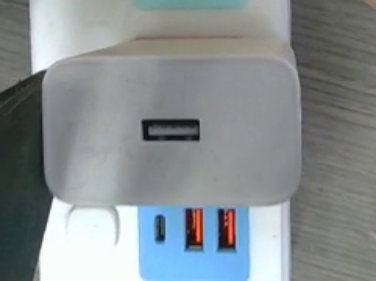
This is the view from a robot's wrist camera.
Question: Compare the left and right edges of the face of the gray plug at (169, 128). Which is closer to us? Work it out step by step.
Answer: Normal (right, down, forward): [-0.16, 0.22, -0.96]
Result: Right.

